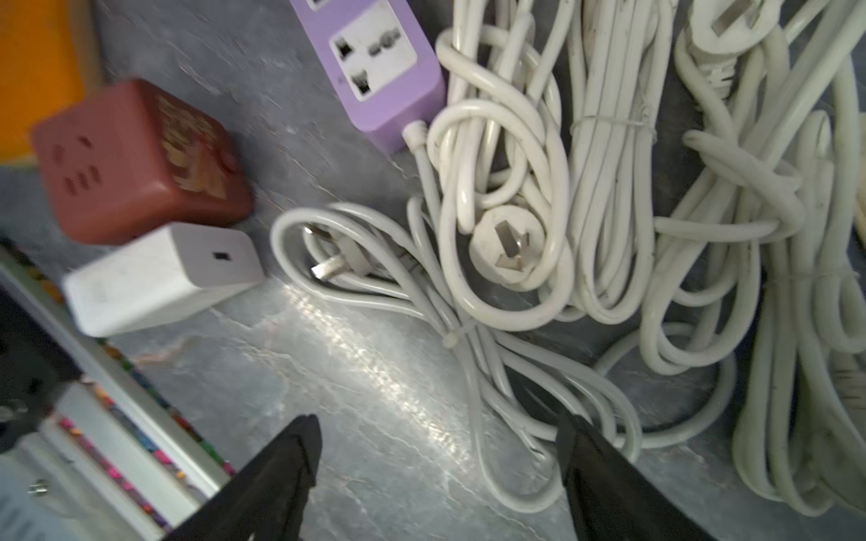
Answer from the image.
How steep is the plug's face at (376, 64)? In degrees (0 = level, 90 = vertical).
3°.
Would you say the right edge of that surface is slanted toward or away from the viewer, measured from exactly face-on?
Toward.
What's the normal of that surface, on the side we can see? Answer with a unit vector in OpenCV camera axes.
[-0.07, 0.08, -0.99]
